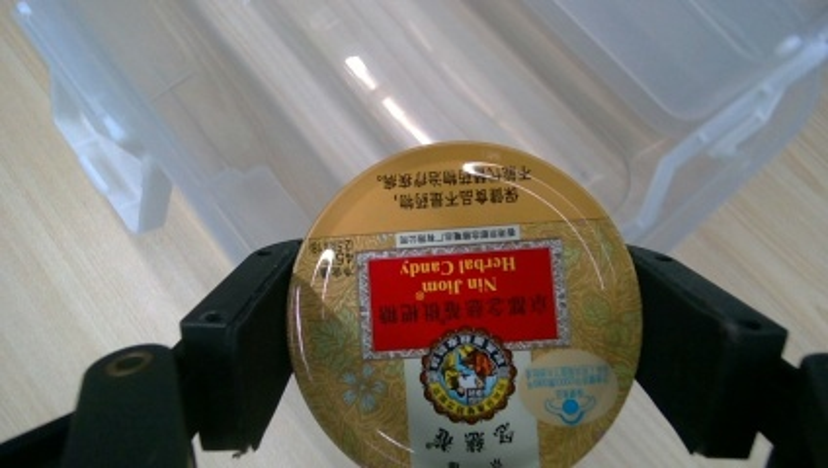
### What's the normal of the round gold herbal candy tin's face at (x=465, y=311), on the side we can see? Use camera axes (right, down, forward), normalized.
x=-0.01, y=-0.09, z=-1.00

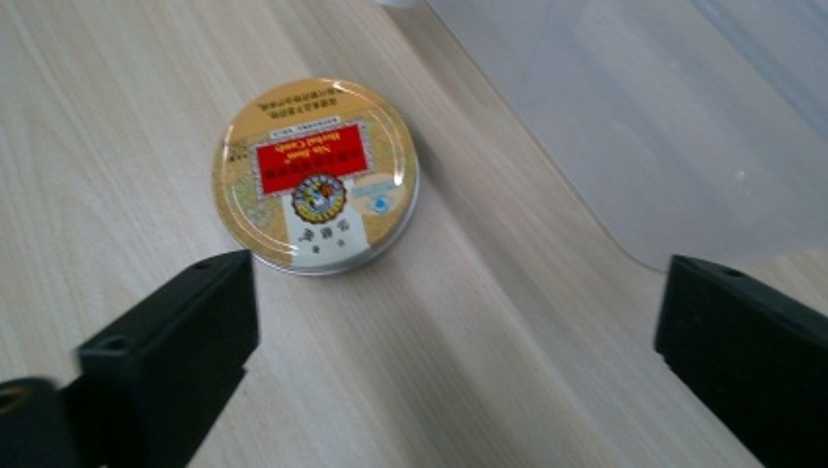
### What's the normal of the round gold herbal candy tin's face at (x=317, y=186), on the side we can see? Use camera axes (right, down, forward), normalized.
x=-0.01, y=-0.26, z=-0.96

